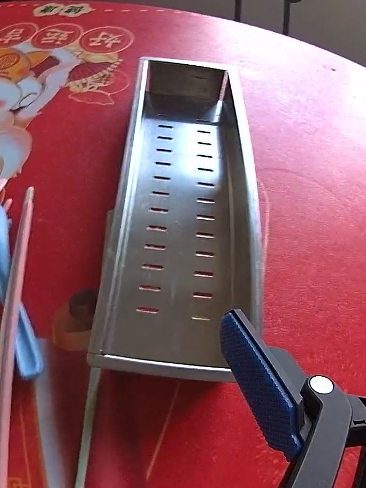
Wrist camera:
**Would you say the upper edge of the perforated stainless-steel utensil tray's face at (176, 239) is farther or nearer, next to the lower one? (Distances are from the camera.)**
Farther.

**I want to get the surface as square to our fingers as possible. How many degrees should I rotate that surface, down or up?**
Turn it down by 44°.

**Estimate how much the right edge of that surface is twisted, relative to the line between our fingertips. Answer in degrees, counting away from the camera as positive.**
-4

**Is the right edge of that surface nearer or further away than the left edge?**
Further away.

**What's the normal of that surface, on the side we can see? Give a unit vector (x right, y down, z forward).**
x=0.16, y=-0.45, z=-0.88

